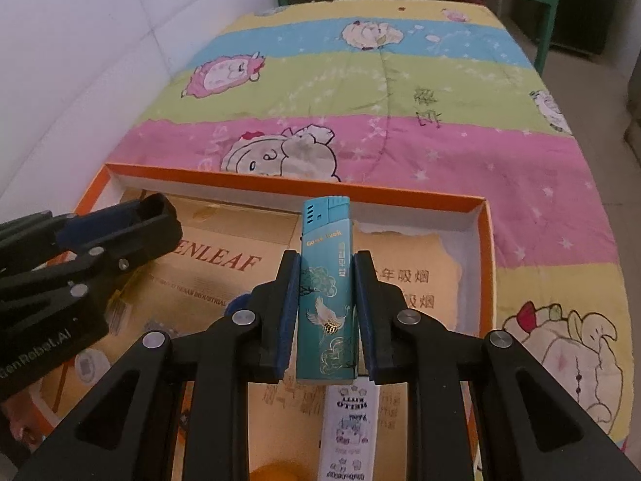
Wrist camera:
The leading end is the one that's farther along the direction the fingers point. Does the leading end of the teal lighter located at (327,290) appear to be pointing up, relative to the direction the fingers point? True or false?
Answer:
true
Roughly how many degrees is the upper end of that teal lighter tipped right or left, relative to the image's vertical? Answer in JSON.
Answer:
{"direction": "right", "degrees": 1}
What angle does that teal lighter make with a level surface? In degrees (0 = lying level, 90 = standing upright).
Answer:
6°
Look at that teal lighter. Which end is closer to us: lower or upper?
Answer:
the lower end
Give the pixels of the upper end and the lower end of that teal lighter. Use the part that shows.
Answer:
(328,196) and (326,383)
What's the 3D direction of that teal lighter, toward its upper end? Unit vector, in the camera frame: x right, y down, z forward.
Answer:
x=0.02, y=-0.93, z=0.38
